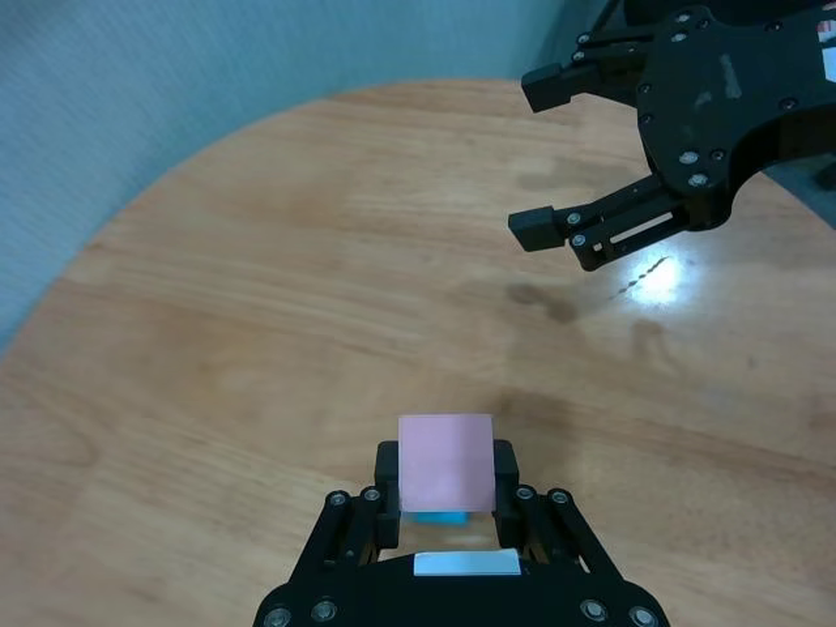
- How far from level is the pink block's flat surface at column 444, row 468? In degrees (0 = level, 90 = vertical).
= 7 deg
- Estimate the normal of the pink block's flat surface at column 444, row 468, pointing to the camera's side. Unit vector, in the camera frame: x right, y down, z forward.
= x=-0.03, y=-0.36, z=-0.93
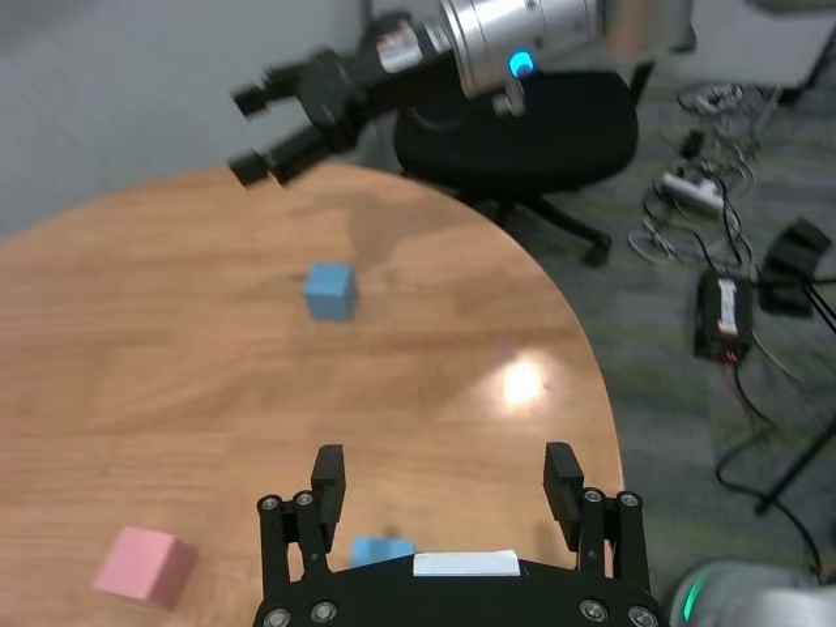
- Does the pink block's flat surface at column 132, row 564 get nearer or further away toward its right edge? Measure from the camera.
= Nearer
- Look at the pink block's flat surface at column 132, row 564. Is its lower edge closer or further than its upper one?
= Closer
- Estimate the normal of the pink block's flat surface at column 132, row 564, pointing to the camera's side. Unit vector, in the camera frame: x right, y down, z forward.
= x=-0.09, y=-0.65, z=-0.75
